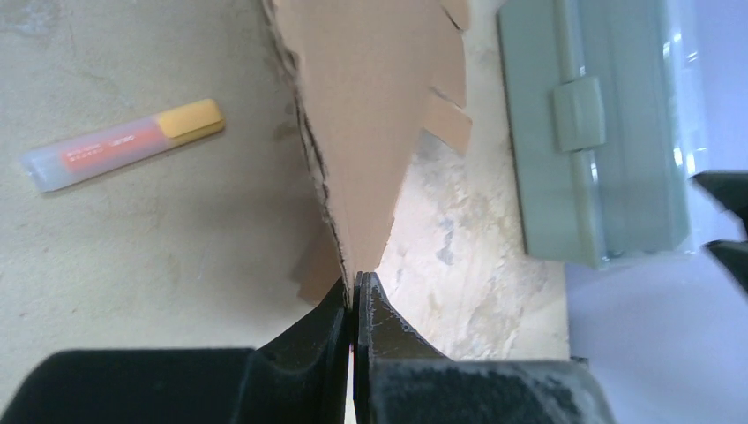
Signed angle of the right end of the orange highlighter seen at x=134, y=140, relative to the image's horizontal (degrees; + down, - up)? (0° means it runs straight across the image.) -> -20
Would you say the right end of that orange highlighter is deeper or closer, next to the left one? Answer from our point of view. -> Deeper.
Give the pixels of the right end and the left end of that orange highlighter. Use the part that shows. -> x=219, y=110 and x=31, y=177
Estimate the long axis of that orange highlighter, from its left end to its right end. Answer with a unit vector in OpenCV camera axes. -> [0.67, -0.47, 0.57]
